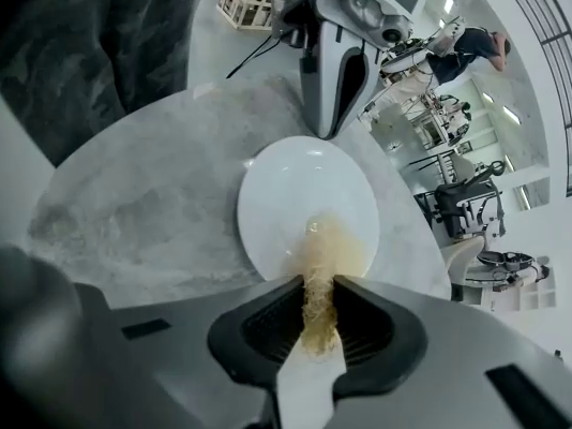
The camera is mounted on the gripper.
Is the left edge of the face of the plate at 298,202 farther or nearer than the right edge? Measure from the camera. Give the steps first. Normal (right, down, forward): x=0.35, y=-0.11, z=-0.93
Result: Nearer.
